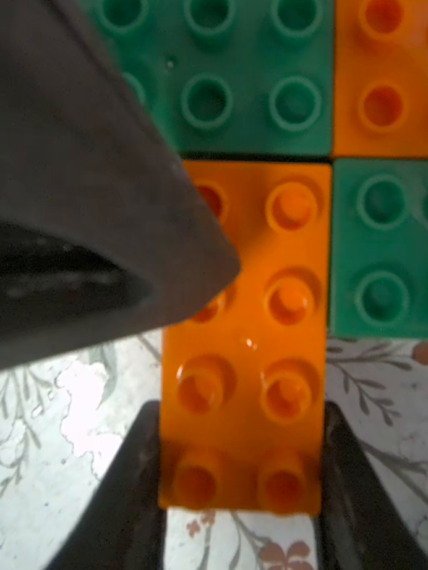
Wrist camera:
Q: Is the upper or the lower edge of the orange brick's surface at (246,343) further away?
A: The lower edge
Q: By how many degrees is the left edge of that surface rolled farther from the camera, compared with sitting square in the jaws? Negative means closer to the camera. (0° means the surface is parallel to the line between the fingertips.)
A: 0
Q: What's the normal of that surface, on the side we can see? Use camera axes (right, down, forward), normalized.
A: x=-0.07, y=0.16, z=-0.98
